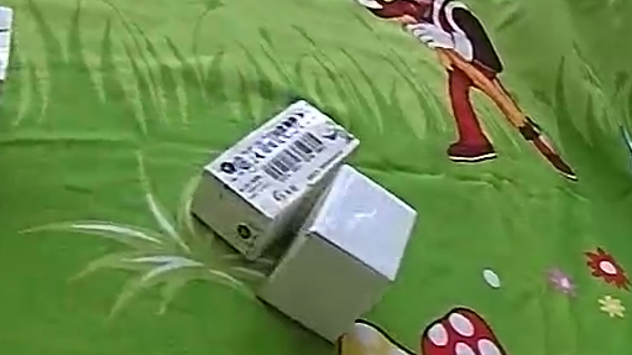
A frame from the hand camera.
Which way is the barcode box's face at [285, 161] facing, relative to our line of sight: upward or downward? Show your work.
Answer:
Normal (right, down, forward): (0.40, -0.67, -0.63)
Result: Upward
